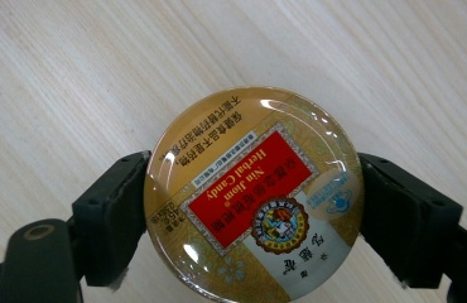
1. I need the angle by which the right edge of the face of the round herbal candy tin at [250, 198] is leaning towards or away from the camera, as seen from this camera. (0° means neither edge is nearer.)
Away from the camera by 6 degrees.
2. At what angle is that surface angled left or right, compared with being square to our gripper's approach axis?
0 degrees.
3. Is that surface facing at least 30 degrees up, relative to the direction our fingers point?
No.
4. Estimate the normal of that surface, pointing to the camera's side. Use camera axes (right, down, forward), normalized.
(0.04, -0.01, -1.00)
